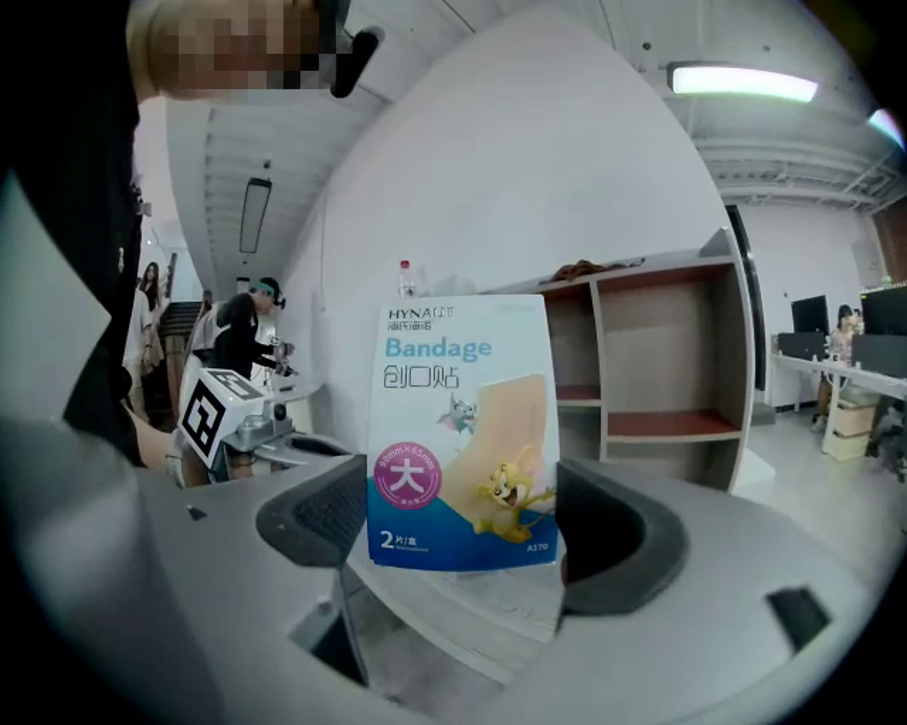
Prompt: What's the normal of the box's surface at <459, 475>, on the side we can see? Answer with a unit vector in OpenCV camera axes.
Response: [0.10, -0.26, -0.96]

